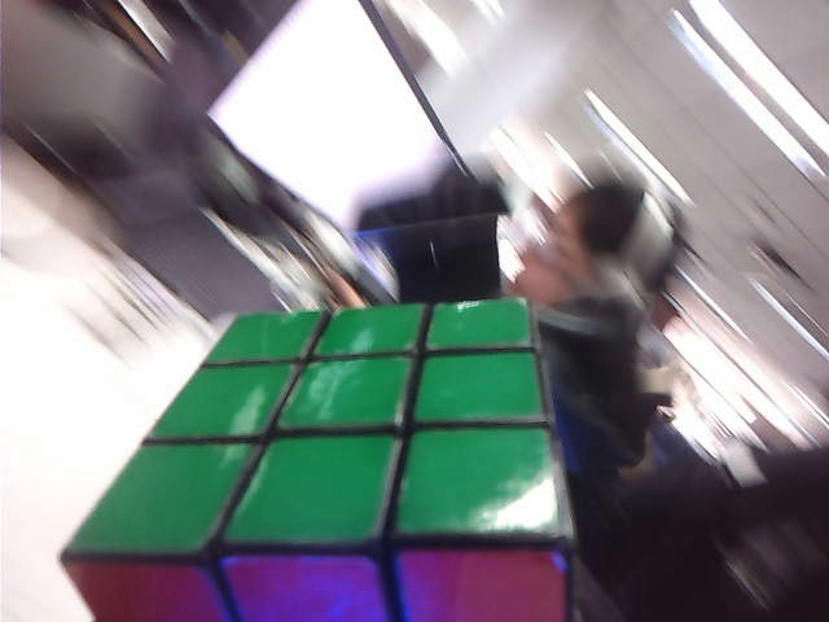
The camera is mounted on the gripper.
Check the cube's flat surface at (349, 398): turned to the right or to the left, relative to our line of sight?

To the left.

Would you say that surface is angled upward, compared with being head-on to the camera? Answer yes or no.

Yes.

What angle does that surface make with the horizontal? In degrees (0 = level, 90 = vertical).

52°.

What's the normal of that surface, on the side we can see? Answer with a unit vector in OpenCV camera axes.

[-0.14, -0.88, -0.45]

